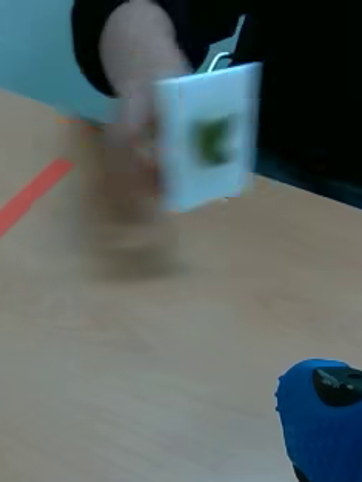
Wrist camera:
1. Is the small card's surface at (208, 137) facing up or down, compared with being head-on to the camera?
down
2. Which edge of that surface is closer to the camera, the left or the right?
the left edge
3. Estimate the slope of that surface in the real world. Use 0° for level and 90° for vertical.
72°
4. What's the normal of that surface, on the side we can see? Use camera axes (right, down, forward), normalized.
x=0.56, y=0.32, z=-0.76
